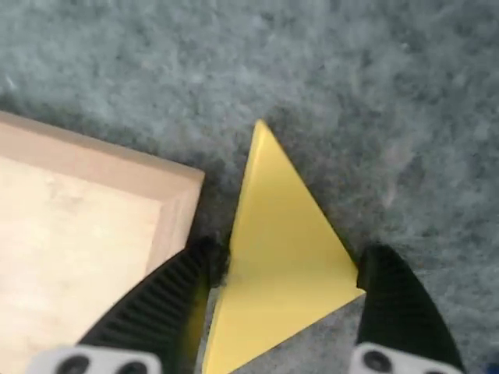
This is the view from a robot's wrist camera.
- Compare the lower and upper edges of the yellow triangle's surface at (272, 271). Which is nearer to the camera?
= upper
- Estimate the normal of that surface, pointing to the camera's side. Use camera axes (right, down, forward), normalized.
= x=0.01, y=0.38, z=-0.92
